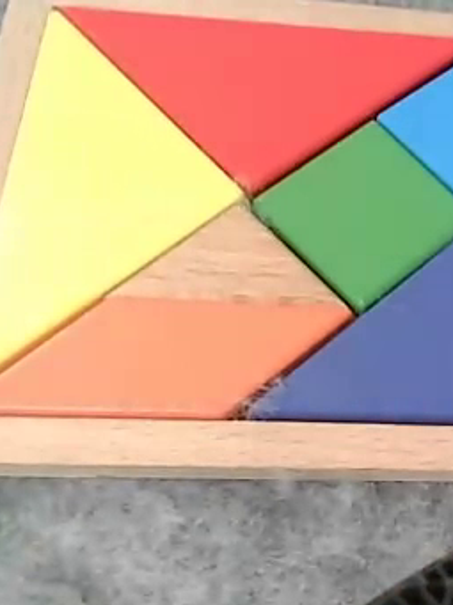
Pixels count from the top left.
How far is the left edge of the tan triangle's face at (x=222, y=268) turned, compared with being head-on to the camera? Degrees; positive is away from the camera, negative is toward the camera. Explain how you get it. Normal (right, down, forward): x=-0.21, y=-0.46, z=-0.86
Result: 14
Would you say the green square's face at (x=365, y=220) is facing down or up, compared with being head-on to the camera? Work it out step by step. Normal (right, down, forward): x=-0.23, y=-0.45, z=-0.86
Result: up
